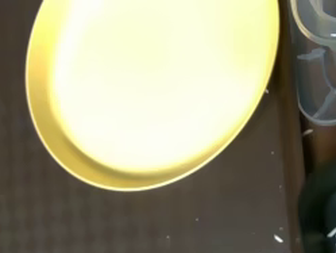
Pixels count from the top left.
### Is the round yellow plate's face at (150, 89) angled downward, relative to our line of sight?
No.

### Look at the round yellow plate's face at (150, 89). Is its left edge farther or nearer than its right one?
Farther.

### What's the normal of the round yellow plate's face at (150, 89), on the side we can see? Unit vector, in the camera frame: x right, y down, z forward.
[-0.43, -0.26, -0.87]

